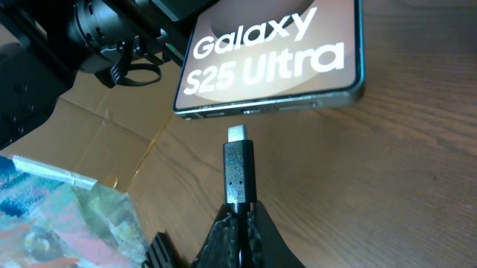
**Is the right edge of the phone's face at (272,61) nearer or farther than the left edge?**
nearer

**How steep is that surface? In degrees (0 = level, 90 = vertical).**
16°

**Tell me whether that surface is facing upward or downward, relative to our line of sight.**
upward

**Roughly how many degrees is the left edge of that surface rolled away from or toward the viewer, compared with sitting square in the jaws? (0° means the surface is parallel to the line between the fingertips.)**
away from the viewer by 30°

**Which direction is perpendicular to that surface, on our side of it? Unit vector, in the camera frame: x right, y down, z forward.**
(-0.50, -0.35, -0.79)

